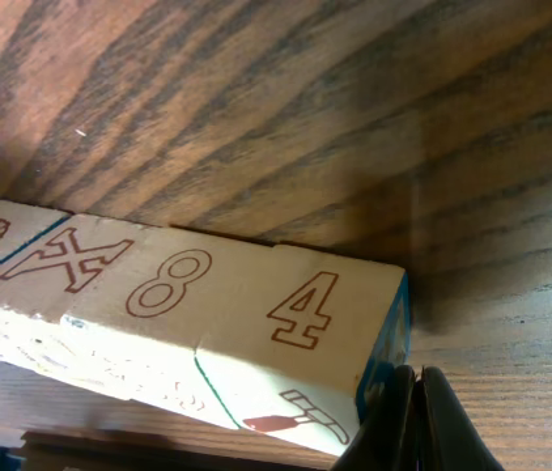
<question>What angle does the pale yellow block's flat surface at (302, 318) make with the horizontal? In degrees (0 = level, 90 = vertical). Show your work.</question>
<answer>Normal (right, down, forward): (-0.31, -0.68, -0.66)
Up: (-0.46, 0.66, -0.59)
Result: 85 degrees</answer>
